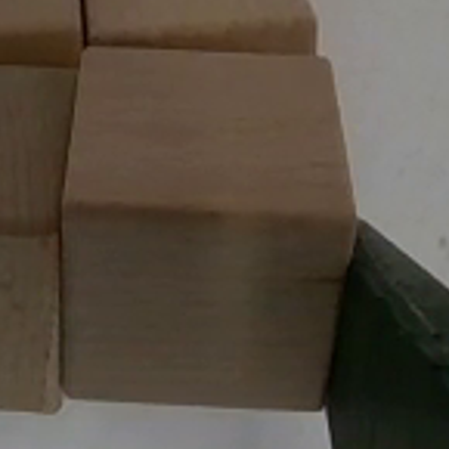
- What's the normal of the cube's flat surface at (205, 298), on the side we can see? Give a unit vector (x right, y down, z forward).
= x=0.06, y=0.62, z=-0.78
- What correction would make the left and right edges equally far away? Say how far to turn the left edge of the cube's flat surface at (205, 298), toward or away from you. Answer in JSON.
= {"turn": "away", "degrees": 4}
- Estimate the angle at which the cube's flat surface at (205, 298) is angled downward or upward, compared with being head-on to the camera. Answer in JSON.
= {"direction": "down", "degrees": 42}
